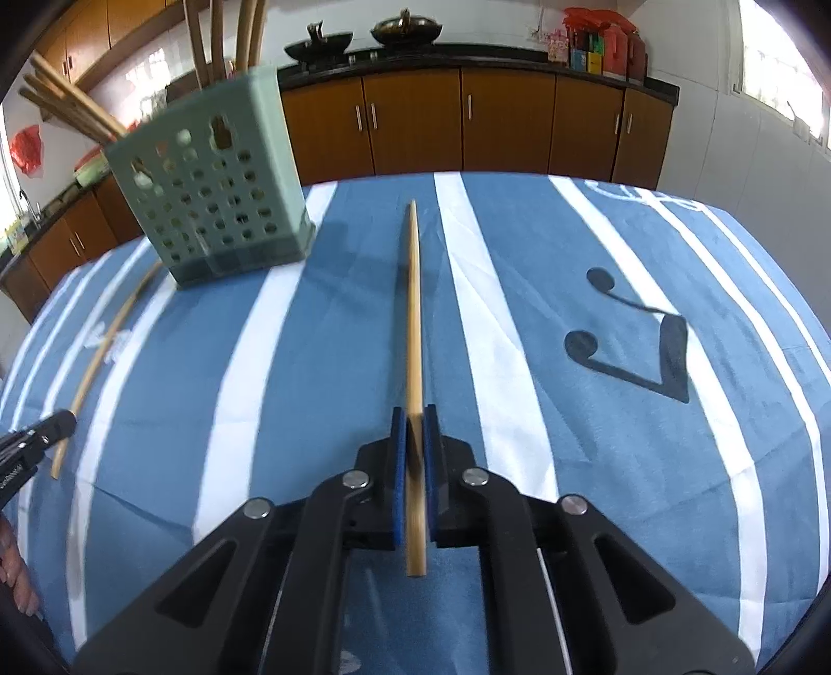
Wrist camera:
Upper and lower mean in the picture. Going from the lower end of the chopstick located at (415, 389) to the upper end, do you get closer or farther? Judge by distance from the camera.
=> farther
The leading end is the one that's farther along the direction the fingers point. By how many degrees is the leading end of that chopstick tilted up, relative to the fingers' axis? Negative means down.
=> 35
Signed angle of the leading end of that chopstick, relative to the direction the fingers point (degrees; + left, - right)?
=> 0
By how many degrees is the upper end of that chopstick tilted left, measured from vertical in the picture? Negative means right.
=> 1
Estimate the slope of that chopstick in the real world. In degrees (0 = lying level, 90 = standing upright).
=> 0°
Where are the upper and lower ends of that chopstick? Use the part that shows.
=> (413, 200) and (416, 576)
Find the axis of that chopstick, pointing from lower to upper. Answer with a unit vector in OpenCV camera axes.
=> x=-0.01, y=-0.76, z=0.65
